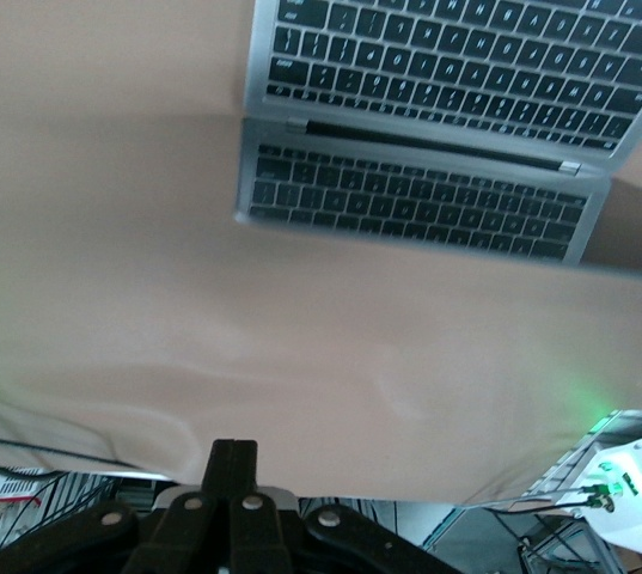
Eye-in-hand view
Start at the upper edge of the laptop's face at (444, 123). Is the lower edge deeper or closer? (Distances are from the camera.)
Deeper
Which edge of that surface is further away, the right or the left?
The right edge
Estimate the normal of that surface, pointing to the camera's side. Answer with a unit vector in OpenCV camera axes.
(0.10, 0.64, -0.76)
